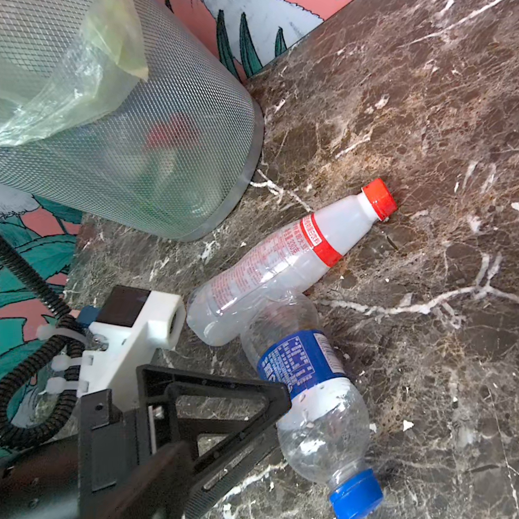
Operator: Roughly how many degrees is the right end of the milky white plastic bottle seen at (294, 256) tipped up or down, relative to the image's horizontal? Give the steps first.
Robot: Ends: right (390, 194); left (188, 324)
Result: 33° up
